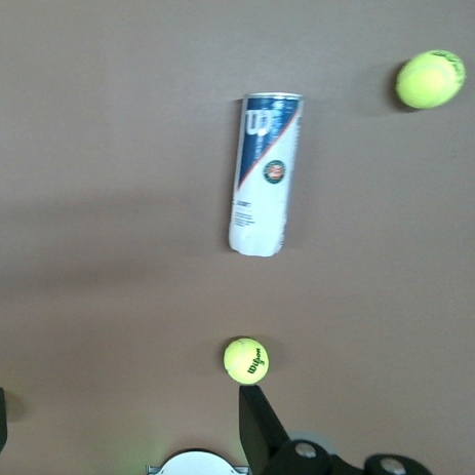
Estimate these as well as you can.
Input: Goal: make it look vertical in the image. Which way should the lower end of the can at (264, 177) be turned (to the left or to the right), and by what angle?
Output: turn it 6° right
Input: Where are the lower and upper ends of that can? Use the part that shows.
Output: (255, 256) and (272, 92)
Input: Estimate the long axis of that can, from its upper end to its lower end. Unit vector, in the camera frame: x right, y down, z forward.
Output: [-0.08, 0.96, 0.26]
